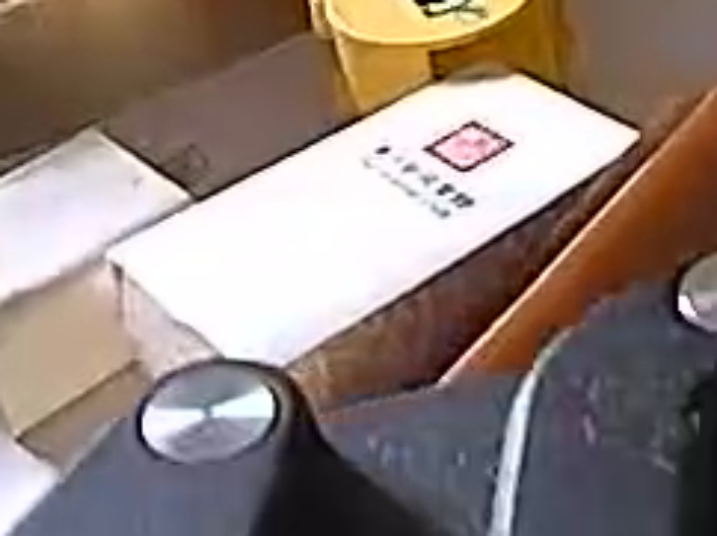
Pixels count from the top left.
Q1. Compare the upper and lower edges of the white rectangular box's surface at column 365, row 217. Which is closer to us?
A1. The lower edge.

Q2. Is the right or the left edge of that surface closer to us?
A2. The right edge.

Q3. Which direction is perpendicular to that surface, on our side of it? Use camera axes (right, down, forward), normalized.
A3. (-0.22, -0.77, -0.59)

